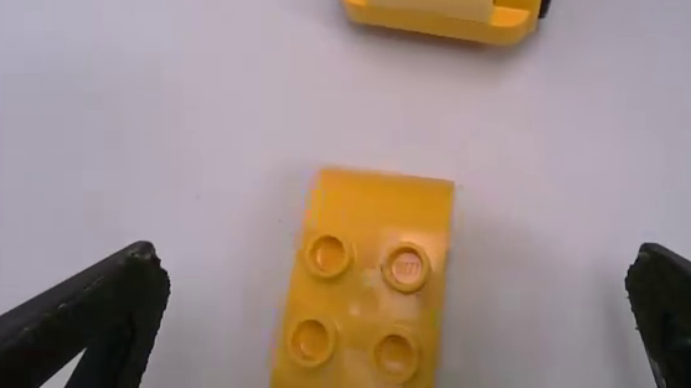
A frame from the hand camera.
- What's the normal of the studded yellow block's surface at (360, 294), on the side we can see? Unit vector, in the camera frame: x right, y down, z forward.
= [-0.14, -0.24, -0.96]
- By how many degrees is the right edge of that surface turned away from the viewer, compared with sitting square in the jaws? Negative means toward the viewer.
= -3
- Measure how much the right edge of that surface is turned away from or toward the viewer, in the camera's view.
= 6° toward the viewer
